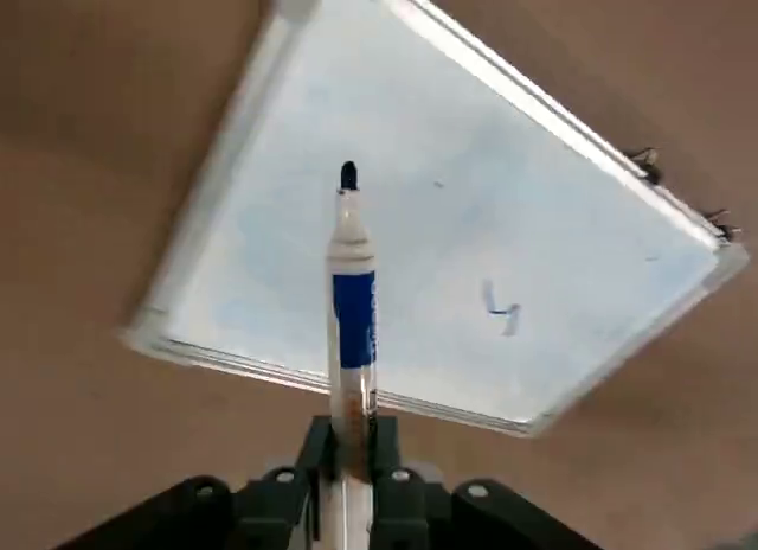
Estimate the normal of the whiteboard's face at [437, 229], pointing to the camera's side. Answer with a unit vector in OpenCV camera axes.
[0.20, 0.60, -0.77]
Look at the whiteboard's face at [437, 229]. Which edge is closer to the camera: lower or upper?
upper
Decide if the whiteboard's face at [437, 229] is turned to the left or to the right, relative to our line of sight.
right
